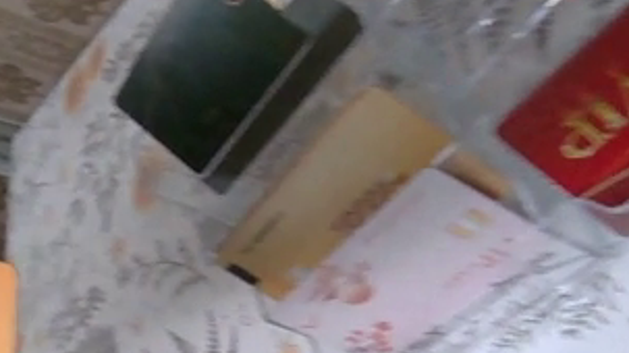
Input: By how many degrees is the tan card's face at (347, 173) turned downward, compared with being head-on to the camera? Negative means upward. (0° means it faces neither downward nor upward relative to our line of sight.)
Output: 31
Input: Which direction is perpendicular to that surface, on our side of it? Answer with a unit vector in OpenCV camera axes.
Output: x=-0.15, y=0.51, z=-0.85
